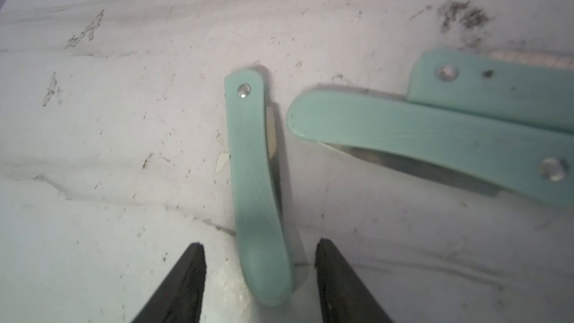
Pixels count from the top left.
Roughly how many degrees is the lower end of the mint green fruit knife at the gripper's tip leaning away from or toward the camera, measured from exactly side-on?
6° toward
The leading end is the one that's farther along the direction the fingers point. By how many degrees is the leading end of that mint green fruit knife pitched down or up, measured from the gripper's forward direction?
46° up
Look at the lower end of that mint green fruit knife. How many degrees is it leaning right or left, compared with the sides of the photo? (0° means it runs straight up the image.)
7° right
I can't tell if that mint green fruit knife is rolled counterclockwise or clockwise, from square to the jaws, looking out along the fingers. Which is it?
Counterclockwise
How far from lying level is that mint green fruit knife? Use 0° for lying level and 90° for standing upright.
0°
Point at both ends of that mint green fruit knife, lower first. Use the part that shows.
<268, 306> and <240, 70>
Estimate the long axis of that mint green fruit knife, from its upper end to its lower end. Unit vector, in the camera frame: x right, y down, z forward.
(0.16, 0.98, -0.13)
